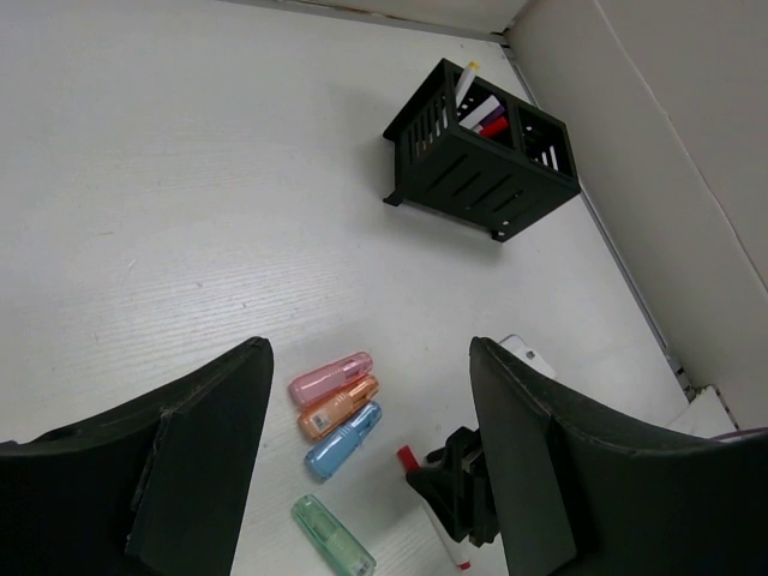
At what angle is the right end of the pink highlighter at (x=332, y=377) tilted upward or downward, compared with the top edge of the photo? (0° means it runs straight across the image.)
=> 26 degrees upward
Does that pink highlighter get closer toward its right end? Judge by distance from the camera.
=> No
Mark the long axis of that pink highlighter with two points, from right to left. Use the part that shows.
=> (x=371, y=358) and (x=291, y=397)
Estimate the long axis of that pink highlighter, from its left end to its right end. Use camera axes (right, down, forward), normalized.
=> (0.72, -0.27, 0.63)
